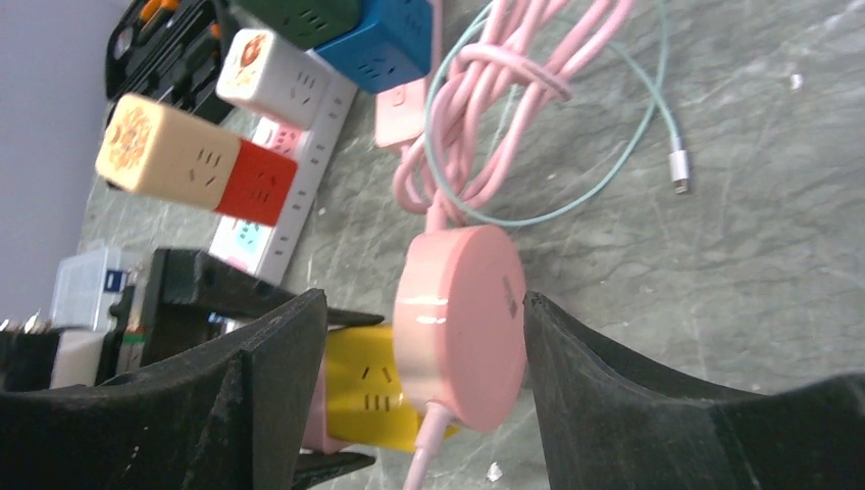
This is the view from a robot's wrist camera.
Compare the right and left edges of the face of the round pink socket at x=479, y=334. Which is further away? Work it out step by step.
Normal (right, down, forward): x=0.73, y=-0.07, z=-0.68
Result: The right edge
